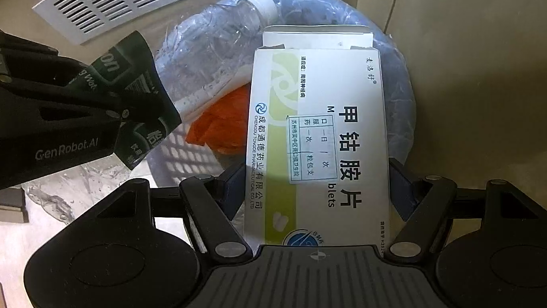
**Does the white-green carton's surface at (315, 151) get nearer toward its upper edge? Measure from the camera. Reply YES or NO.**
NO

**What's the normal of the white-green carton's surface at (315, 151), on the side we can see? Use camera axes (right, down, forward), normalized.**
(-0.18, -0.18, -0.97)

